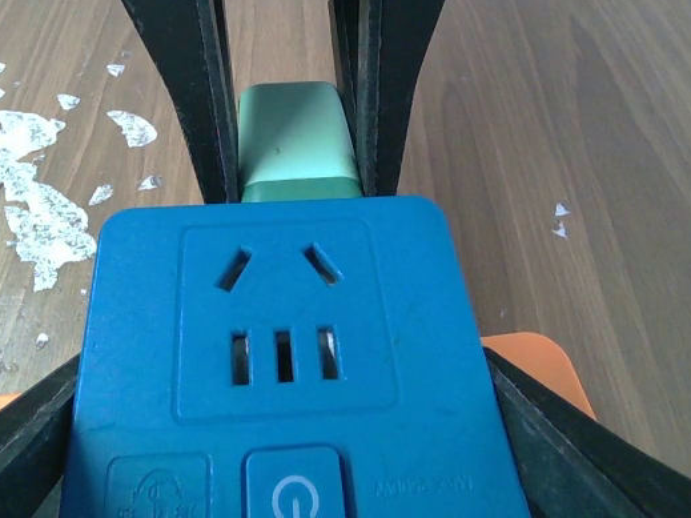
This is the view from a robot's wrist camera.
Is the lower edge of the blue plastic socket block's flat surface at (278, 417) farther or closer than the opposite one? closer
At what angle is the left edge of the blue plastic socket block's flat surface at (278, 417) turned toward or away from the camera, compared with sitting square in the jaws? 2° toward
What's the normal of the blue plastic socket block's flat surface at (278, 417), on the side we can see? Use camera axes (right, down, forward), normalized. x=0.12, y=-0.46, z=-0.88
